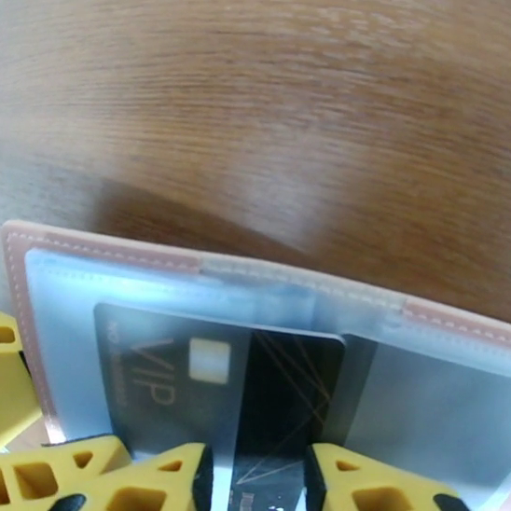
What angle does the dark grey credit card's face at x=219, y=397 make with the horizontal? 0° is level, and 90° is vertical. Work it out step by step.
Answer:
Normal (right, down, forward): x=-0.13, y=0.32, z=-0.94
Up: x=-0.37, y=0.32, z=-0.87
Result: 15°.
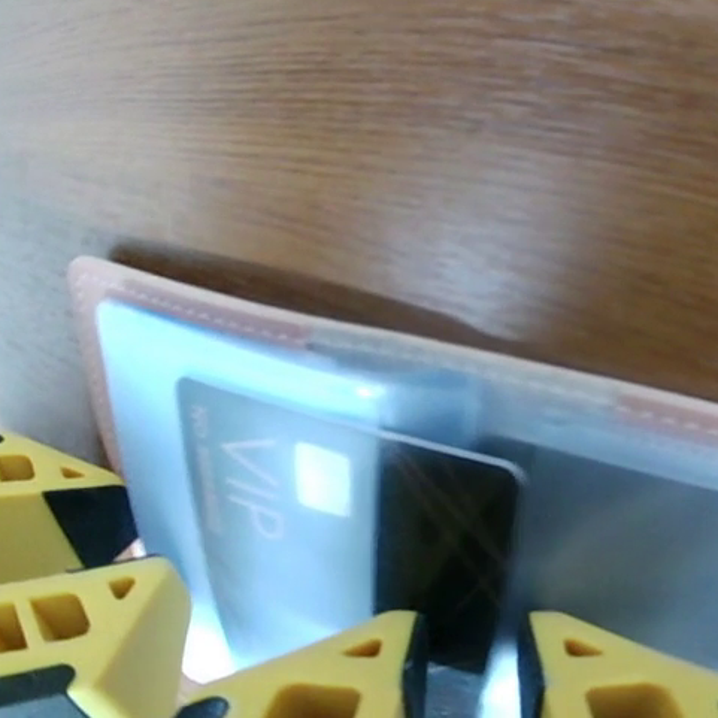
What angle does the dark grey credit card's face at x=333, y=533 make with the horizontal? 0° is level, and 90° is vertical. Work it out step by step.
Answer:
Normal (right, down, forward): x=-0.48, y=0.34, z=-0.81
Up: x=-0.47, y=0.38, z=-0.80
Result: 2°.
